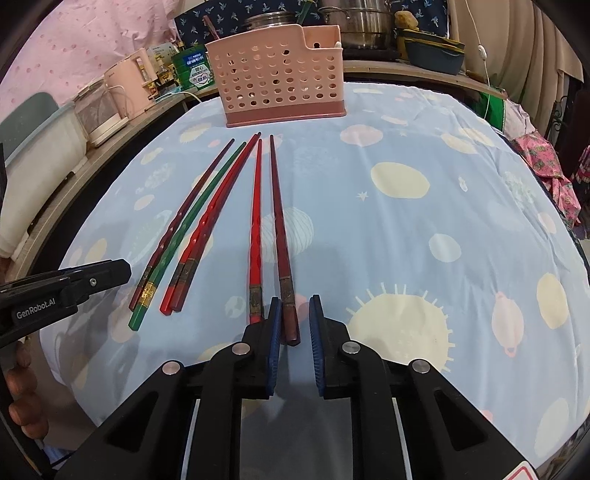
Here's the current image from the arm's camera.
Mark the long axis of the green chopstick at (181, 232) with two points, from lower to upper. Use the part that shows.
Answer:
(132, 329) and (245, 142)
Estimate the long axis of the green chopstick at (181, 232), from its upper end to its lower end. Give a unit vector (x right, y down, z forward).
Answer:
x=-0.23, y=0.78, z=-0.59
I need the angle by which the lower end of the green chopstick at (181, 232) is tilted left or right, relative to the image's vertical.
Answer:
left by 31°
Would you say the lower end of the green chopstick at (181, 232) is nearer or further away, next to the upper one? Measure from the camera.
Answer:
nearer
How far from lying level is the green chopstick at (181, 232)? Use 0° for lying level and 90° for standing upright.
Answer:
1°
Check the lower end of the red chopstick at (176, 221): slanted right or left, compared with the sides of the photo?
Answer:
left
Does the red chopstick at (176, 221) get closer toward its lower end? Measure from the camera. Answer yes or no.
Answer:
yes
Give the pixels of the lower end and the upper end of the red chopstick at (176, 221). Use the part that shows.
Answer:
(131, 310) and (234, 139)
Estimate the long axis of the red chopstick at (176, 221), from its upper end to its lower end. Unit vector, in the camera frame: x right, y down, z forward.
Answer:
x=-0.18, y=0.78, z=-0.60
